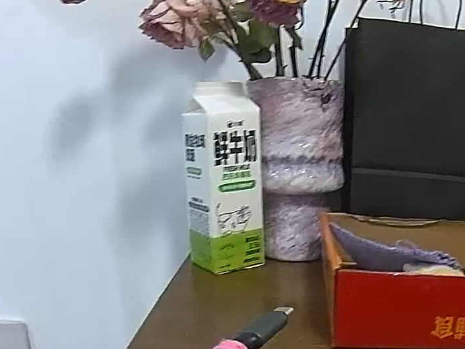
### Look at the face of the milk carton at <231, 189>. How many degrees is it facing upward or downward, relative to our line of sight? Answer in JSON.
{"direction": "down", "degrees": 8}

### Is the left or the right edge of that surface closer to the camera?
The left edge.

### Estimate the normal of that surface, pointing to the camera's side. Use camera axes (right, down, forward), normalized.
x=0.49, y=0.09, z=-0.87

